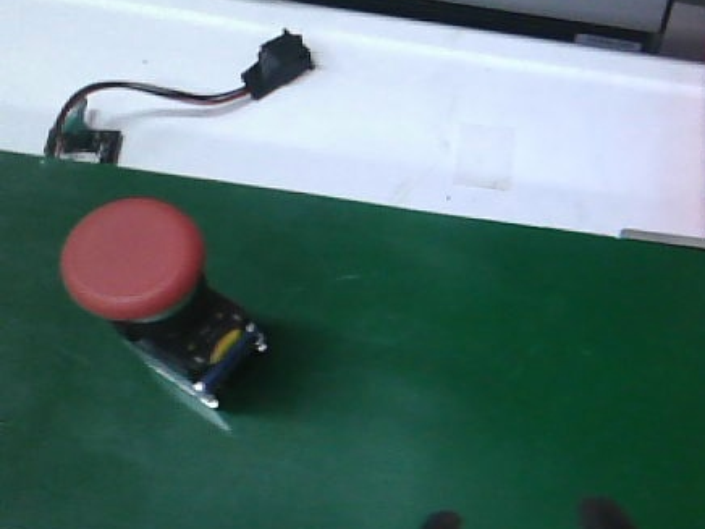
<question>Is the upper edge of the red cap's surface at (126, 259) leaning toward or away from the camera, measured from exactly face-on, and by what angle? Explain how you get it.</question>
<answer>Normal (right, down, forward): [-0.08, -0.41, -0.91]
Result: away by 26 deg</answer>
